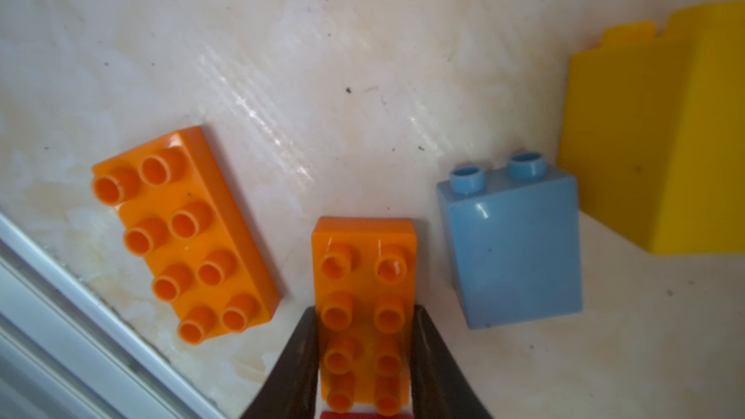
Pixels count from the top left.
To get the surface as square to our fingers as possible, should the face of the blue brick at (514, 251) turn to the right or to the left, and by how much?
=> turn it right by 4 degrees
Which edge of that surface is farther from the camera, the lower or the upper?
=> lower
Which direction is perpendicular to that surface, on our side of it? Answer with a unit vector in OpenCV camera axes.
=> [-0.03, 0.39, -0.92]
